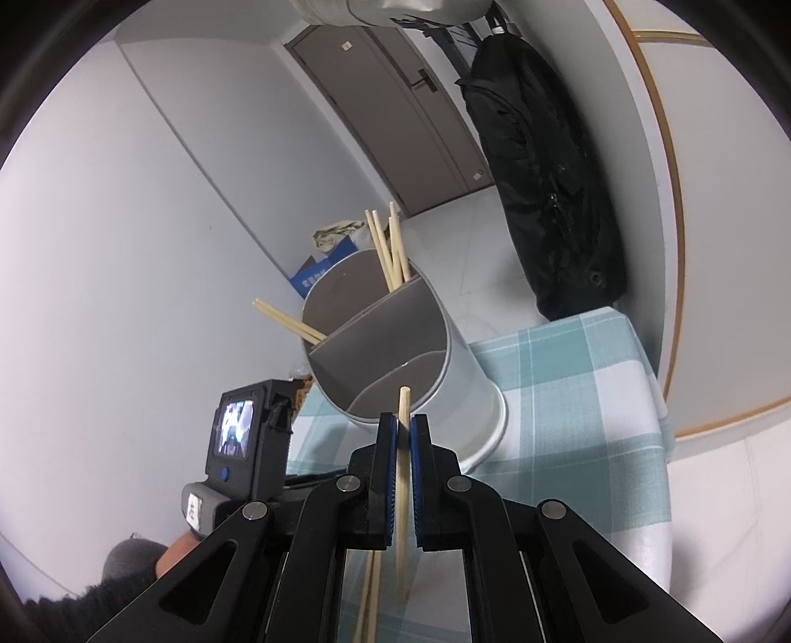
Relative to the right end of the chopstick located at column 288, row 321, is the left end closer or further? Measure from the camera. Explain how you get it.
Ends: left column 253, row 301; right column 323, row 342
Axis, right to left (right, down, forward): (-0.74, -0.50, -0.45)
Result: closer
